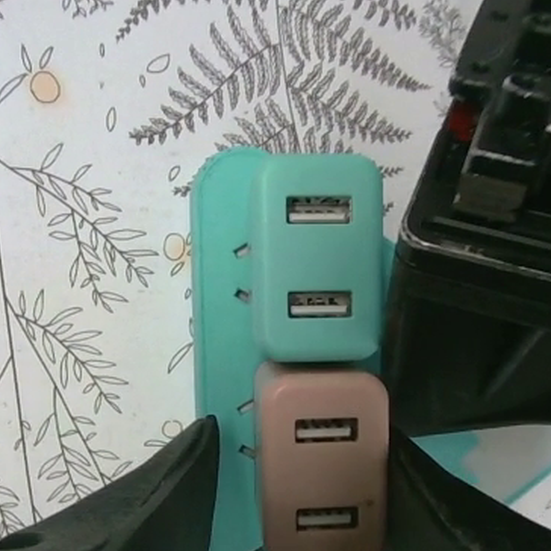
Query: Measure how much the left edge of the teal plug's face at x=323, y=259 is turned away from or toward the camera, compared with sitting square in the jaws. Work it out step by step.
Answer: Normal (right, down, forward): x=0.03, y=-0.12, z=-0.99
Line between the fingertips: x=1.00, y=0.00, z=-0.05
Result: 5° toward
